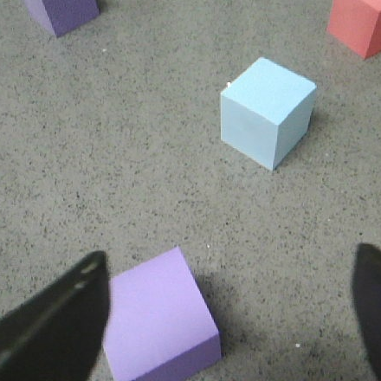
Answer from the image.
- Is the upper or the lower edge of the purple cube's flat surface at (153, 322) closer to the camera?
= Lower
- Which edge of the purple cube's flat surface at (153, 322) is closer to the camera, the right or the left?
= Right
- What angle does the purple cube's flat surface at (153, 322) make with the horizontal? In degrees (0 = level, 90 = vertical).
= 1°
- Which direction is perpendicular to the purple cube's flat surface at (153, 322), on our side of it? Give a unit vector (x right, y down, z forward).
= [-0.07, -0.53, -0.85]
